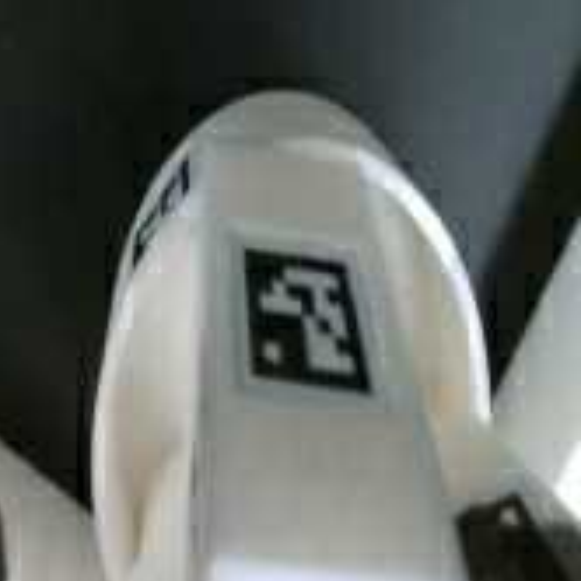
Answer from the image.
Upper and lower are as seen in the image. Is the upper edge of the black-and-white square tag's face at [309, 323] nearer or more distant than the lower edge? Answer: more distant
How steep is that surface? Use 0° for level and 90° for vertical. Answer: 75°
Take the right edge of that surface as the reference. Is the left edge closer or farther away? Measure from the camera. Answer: closer
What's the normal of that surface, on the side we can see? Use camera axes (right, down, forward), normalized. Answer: [0.17, -0.79, -0.58]
